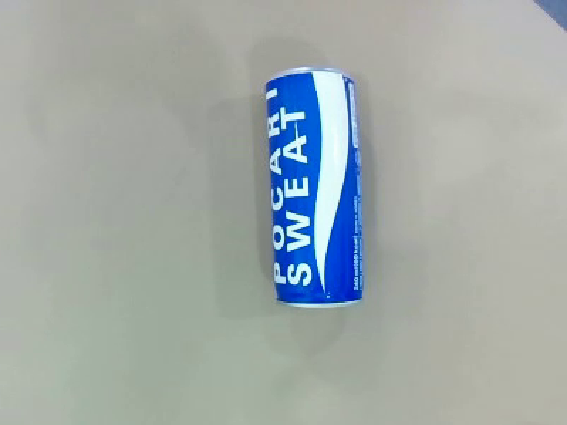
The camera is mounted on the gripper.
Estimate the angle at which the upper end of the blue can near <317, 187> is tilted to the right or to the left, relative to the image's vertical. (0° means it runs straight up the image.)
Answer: 2° left
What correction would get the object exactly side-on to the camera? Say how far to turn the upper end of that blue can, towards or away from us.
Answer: Turn it 6° towards us
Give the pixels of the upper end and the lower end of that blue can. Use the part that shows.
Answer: <310, 68> and <320, 306>
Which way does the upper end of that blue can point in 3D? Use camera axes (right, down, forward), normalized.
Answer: (-0.03, -1.00, 0.05)
